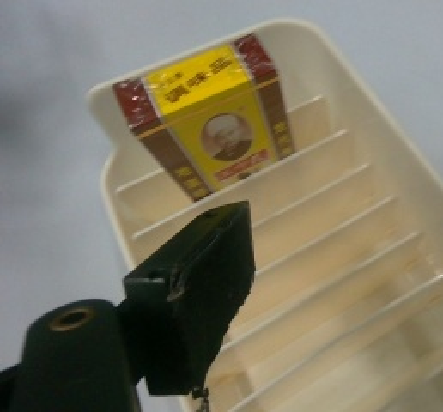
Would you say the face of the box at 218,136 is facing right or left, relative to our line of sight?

Right

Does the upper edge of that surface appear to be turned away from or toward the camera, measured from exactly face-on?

Toward

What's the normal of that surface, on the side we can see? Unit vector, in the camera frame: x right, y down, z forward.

x=0.37, y=0.78, z=-0.51

